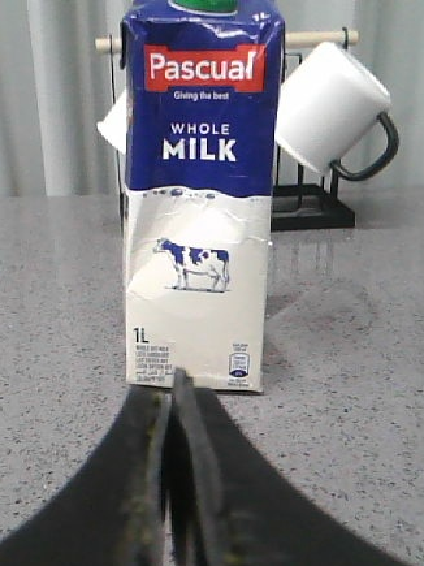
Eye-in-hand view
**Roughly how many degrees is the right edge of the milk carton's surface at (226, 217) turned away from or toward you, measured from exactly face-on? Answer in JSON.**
{"direction": "toward", "degrees": 3}

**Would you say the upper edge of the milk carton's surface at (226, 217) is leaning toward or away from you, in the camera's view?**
toward

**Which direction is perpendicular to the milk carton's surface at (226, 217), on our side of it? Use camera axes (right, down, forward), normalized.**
x=-0.07, y=0.34, z=-0.94

